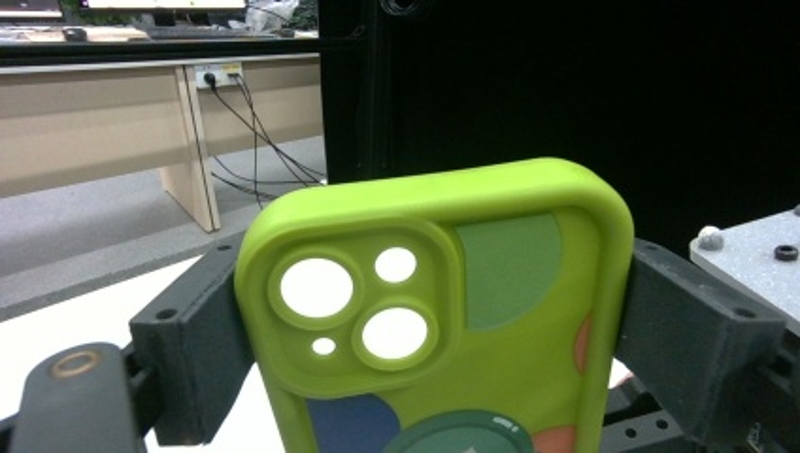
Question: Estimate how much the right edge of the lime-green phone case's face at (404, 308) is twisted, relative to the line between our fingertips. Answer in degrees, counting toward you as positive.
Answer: -6

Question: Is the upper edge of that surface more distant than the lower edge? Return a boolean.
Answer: False

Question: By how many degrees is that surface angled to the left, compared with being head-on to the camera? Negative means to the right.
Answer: -8

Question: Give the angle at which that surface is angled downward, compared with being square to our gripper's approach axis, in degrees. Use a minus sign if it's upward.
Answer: 2

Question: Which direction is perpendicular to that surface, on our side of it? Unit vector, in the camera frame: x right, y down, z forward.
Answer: [0.11, 0.33, -0.94]

